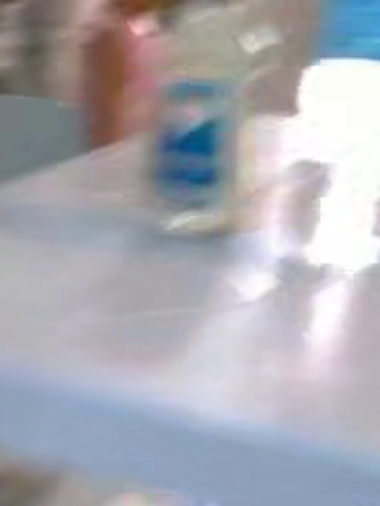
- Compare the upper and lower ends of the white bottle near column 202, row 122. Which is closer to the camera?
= Upper
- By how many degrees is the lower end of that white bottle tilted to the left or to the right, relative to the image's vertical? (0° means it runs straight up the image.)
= 6° left
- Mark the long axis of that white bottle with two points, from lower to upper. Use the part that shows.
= column 191, row 232 and column 215, row 0
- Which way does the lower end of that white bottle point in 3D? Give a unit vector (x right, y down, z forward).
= (-0.09, 0.93, 0.36)
